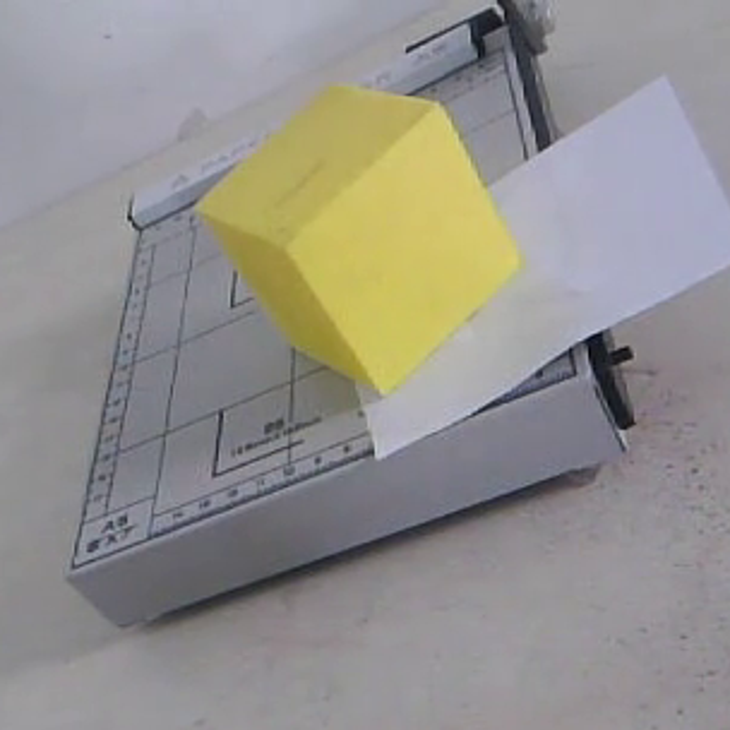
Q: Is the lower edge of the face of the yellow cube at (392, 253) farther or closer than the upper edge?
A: Farther
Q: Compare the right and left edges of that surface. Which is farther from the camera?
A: Right
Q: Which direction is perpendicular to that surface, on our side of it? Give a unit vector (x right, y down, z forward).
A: (0.52, 0.23, -0.82)
